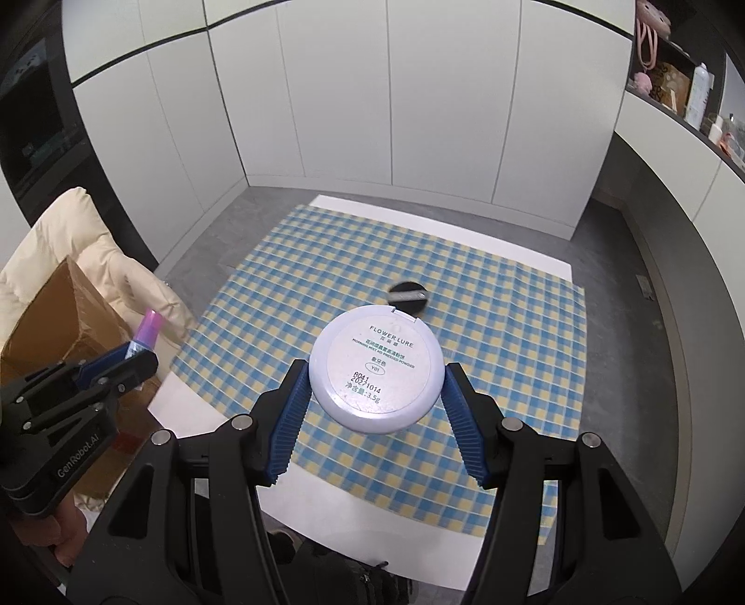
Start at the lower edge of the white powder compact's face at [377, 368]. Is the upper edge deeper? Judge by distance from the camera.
yes
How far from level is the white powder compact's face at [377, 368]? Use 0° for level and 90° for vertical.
6°
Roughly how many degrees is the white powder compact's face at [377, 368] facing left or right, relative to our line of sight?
right by 1°
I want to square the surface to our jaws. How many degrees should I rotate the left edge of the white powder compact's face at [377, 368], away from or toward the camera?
0°
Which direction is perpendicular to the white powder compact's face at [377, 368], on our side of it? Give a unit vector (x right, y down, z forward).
(0.00, -0.50, -0.86)
